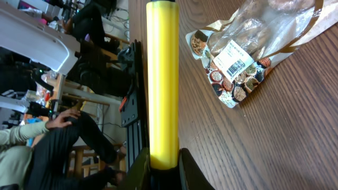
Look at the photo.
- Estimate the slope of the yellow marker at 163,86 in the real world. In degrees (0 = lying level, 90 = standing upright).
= 20 degrees
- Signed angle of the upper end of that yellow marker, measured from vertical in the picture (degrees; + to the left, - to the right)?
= 1
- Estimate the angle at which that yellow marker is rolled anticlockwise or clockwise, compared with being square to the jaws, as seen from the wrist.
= 1 degree anticlockwise
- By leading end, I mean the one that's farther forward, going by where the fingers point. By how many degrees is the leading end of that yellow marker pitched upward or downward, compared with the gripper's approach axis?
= 71 degrees upward
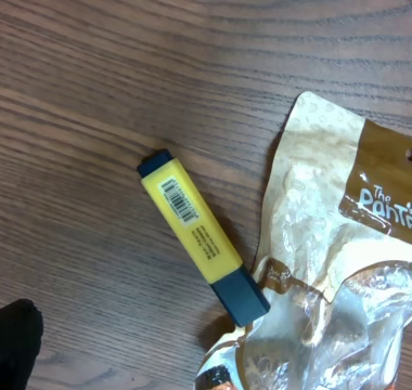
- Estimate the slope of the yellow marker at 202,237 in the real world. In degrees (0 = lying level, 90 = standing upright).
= 5 degrees
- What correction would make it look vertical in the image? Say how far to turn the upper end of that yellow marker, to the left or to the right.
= turn it 32 degrees to the right
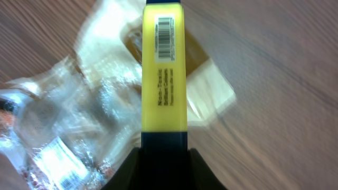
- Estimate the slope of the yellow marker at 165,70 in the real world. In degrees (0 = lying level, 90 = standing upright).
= 17 degrees
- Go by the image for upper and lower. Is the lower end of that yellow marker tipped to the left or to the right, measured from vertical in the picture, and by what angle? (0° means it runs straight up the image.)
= 1 degree to the left
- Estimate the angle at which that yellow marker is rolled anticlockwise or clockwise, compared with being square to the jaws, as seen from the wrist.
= 1 degree clockwise
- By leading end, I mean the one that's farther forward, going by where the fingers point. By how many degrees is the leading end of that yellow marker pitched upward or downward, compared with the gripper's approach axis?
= 54 degrees upward
